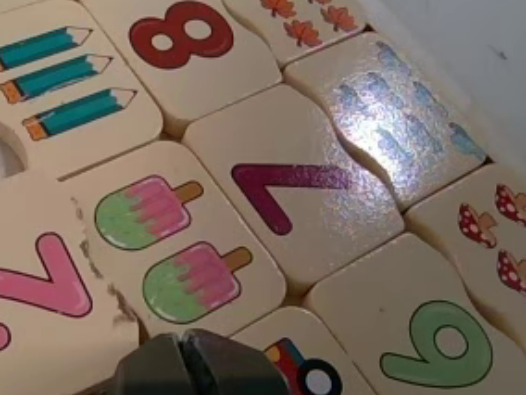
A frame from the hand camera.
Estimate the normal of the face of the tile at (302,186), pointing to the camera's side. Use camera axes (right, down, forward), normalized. [0.35, -0.53, -0.77]
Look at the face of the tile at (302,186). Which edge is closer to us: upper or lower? the lower edge
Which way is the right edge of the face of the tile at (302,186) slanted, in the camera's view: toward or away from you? away from me
